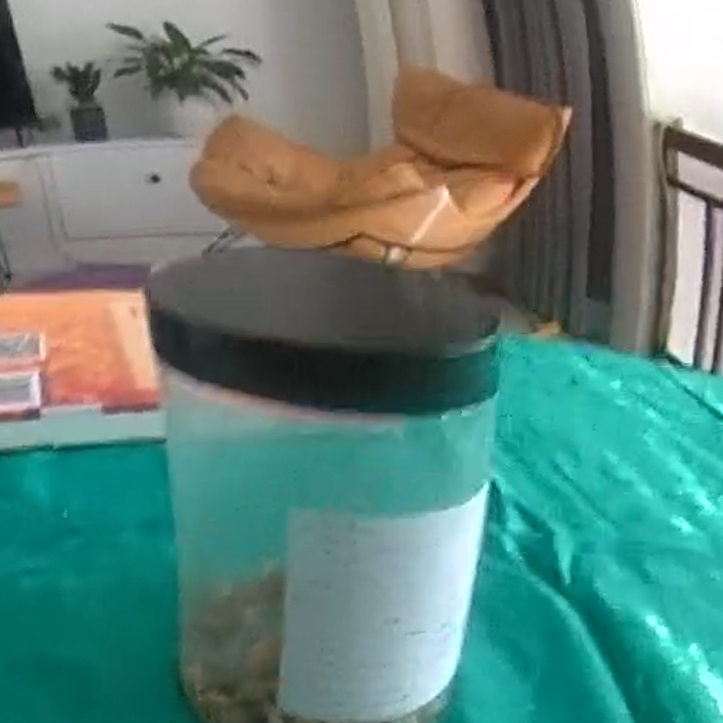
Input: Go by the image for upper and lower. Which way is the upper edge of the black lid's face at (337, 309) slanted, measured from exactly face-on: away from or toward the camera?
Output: away
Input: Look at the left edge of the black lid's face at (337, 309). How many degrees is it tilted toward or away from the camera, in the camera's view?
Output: 5 degrees toward
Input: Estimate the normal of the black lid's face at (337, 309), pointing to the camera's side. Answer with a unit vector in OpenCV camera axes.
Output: x=0.06, y=-0.92, z=-0.38
